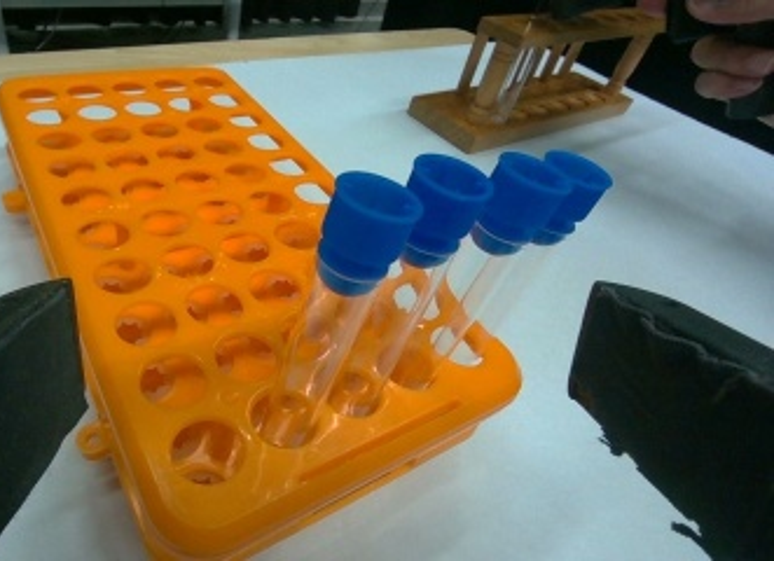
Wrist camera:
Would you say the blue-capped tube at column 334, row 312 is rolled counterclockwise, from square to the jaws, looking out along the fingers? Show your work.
Ends: lower column 283, row 449; upper column 384, row 177
Axis, upper to lower (right, down, forward): [-0.30, 0.66, 0.69]
Fingers: [-0.20, -0.30, 0.93]
Result: No
